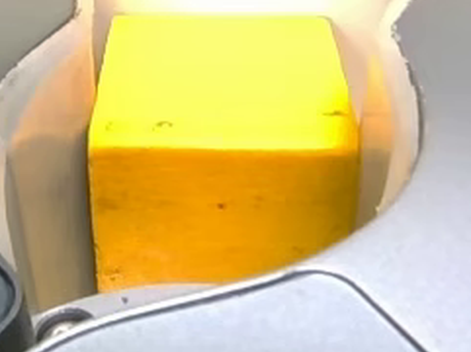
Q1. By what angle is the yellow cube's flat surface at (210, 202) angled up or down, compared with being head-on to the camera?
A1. 38° down.

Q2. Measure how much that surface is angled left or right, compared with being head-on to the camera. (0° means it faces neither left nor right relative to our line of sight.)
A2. 1° right.

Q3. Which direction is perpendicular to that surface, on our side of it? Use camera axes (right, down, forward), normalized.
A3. x=0.04, y=0.59, z=-0.80

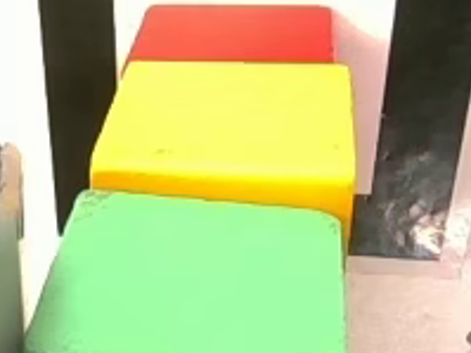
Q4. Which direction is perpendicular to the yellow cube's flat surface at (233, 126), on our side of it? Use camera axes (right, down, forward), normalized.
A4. x=0.02, y=-0.87, z=-0.49

